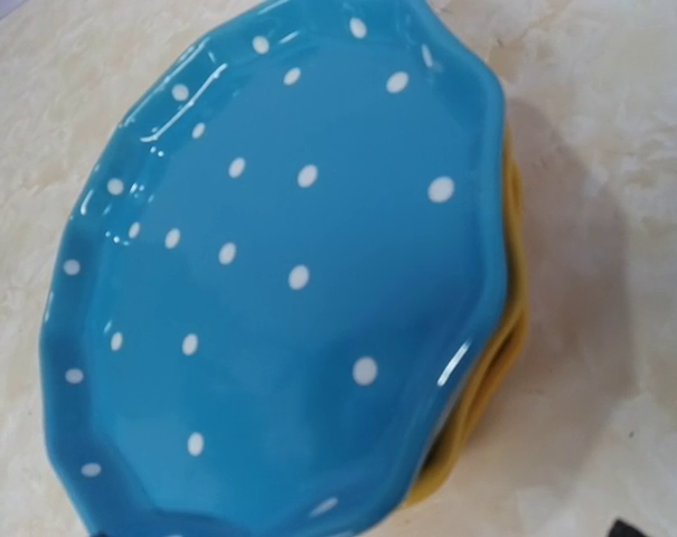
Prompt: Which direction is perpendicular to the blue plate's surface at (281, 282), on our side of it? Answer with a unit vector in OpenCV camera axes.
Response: [-0.58, -0.30, -0.76]

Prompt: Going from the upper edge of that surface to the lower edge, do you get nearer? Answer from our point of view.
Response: Yes

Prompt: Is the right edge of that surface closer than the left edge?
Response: Yes

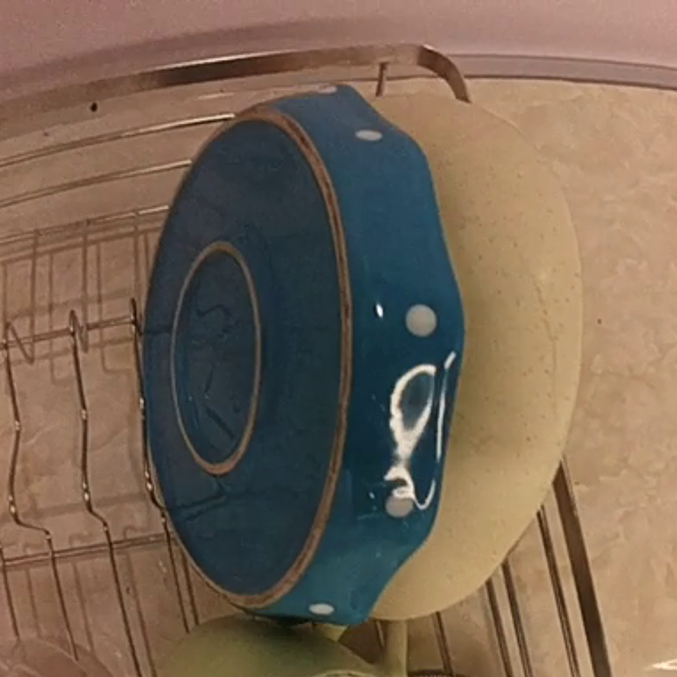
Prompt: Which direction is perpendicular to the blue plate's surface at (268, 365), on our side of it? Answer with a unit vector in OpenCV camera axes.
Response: [-0.82, -0.03, -0.57]

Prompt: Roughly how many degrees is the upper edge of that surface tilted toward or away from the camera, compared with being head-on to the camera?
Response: 0 degrees

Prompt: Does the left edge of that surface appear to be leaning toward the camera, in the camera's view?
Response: No

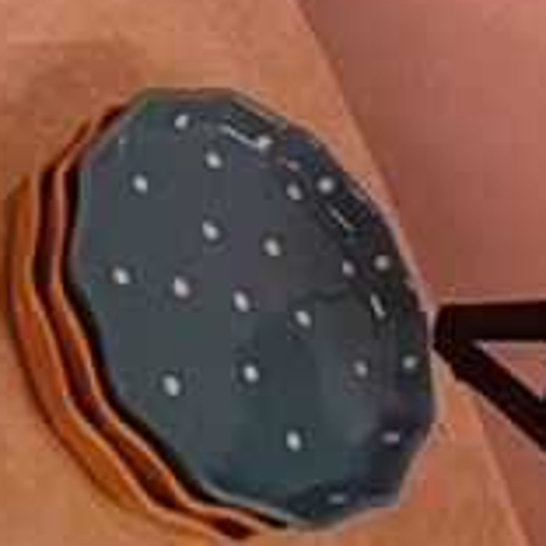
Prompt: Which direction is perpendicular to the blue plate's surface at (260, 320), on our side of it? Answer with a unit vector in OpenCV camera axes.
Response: [0.68, -0.37, -0.64]

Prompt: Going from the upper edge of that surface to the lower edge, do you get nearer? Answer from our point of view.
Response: Yes

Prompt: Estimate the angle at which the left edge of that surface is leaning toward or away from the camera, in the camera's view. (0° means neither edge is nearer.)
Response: 46 degrees toward the camera

